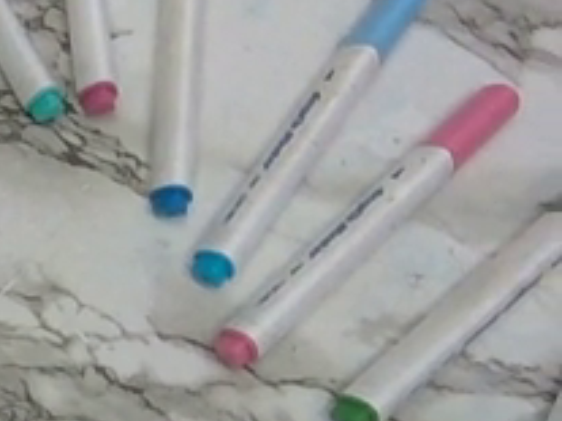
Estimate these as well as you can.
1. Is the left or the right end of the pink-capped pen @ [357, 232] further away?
the right end
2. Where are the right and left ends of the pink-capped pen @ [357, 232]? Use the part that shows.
[512, 87] and [221, 360]
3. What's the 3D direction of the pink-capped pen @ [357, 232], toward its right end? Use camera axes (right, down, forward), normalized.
(0.62, -0.64, 0.46)
